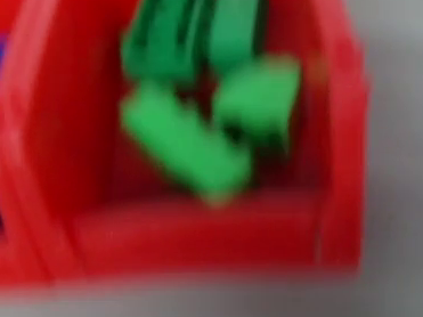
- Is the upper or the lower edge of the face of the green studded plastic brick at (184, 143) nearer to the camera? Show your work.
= Normal (right, down, forward): x=-0.21, y=-0.45, z=-0.87
Result: lower
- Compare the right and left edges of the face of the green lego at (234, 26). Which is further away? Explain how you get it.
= Normal (right, down, forward): x=-0.18, y=-0.44, z=-0.88
Result: left
